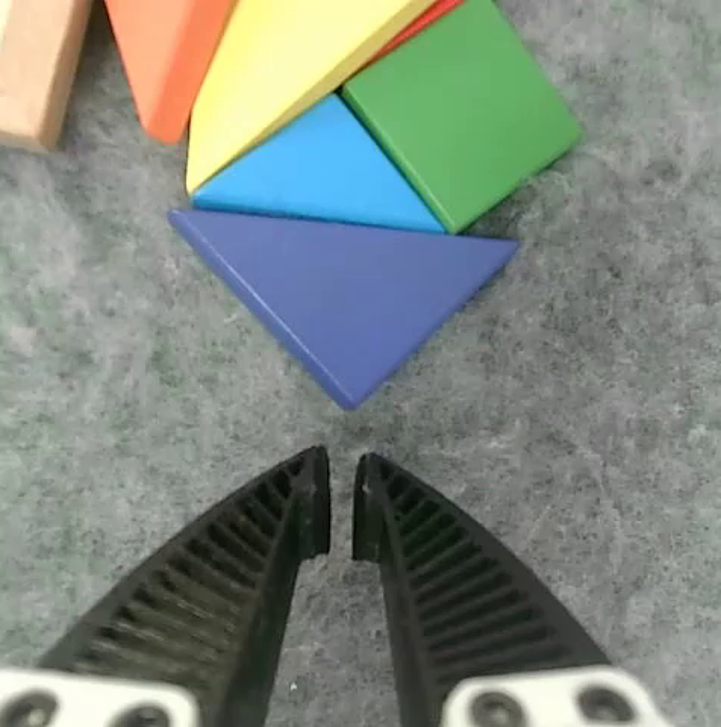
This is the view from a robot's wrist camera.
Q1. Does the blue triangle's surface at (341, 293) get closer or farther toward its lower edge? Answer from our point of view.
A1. closer

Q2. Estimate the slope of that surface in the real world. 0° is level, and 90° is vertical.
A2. 3°

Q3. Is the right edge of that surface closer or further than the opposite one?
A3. further

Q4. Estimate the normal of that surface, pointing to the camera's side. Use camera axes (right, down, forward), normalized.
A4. x=0.20, y=-0.09, z=-0.97

